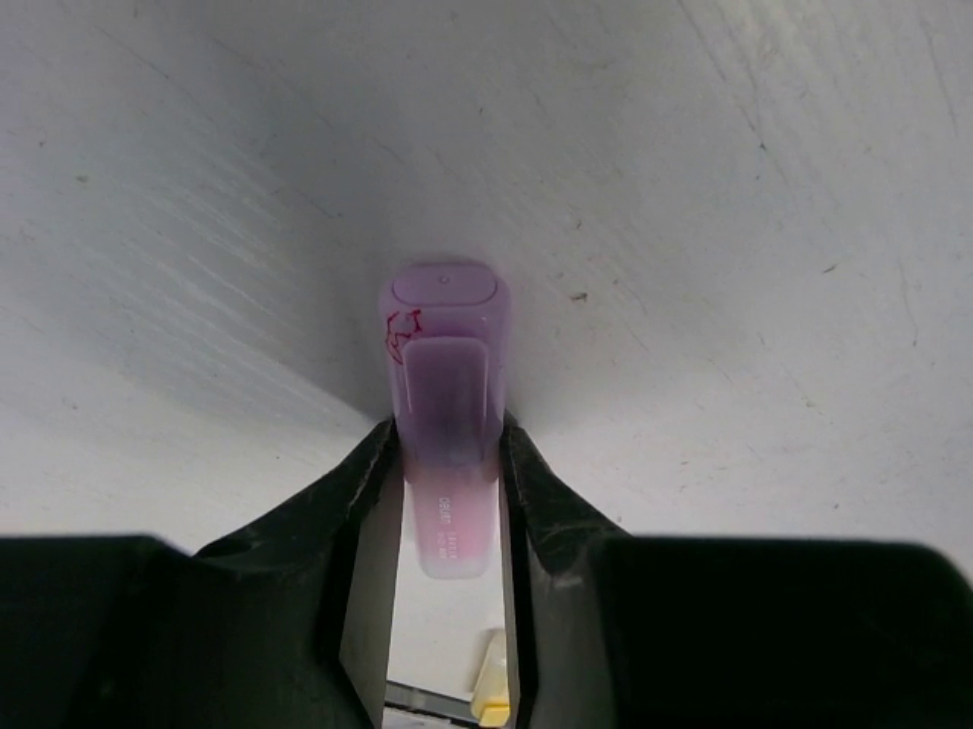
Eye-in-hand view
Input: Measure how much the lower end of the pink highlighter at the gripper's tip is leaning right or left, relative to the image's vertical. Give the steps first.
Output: Ends: lower <454, 578>; upper <446, 264>
Result: Right by 1°
